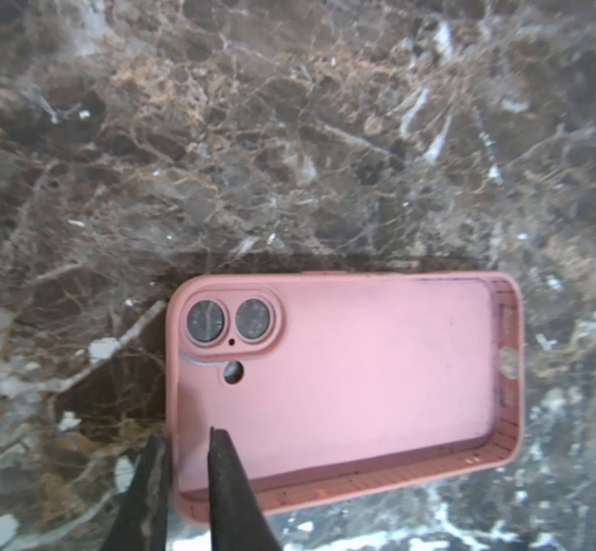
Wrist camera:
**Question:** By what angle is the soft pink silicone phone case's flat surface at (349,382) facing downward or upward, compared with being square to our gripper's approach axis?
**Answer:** 26° up

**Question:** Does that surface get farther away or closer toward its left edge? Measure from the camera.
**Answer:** Closer

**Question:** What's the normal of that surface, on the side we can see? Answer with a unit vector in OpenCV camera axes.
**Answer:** x=0.54, y=0.00, z=-0.84

